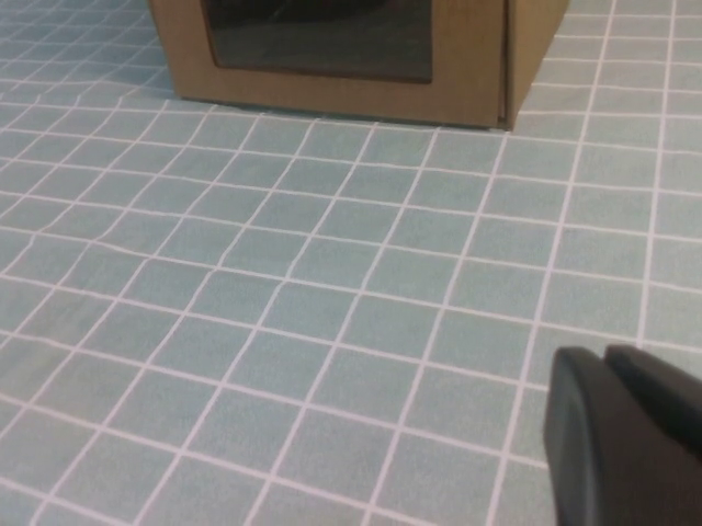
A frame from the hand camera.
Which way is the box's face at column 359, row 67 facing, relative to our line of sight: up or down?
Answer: down
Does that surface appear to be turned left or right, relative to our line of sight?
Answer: left
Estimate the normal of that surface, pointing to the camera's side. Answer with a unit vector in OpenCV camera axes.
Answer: [-0.42, 0.63, -0.66]
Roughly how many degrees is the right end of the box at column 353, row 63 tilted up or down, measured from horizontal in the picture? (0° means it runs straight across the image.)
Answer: 4 deg down
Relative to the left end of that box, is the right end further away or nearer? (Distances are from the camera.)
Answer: nearer
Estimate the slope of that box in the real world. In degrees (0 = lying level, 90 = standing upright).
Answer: 0 deg
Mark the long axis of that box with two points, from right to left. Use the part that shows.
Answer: column 555, row 75 and column 150, row 50
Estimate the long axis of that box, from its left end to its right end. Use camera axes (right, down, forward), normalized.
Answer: [0.90, 0.18, -0.40]
